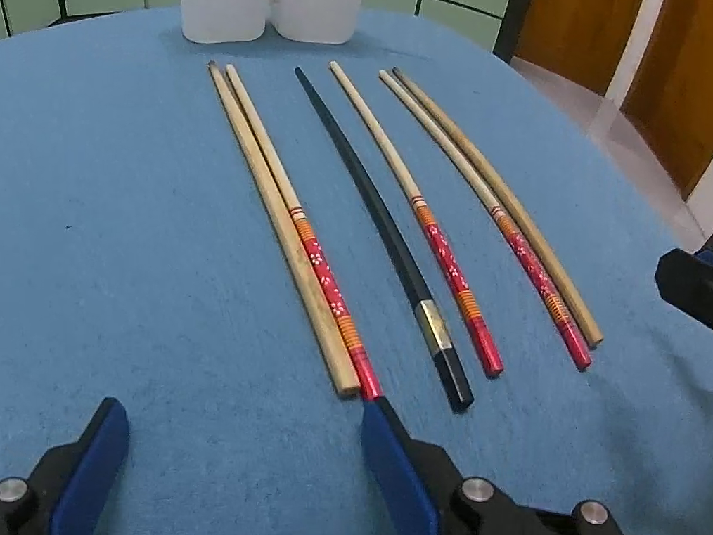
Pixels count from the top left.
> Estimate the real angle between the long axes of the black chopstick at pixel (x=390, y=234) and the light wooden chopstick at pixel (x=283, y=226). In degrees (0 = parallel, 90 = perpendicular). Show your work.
Ends: lower (x=465, y=409); upper (x=295, y=68)
Axis, upper to lower (right, down, forward): [0.30, 0.75, -0.59]
Other ends: upper (x=210, y=61); lower (x=350, y=396)
Other axis, lower to upper: [-0.37, -0.75, 0.54]
Result: 5 degrees
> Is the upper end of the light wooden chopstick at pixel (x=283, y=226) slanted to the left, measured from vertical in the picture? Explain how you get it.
Ends: upper (x=210, y=61); lower (x=350, y=396)
Result: yes
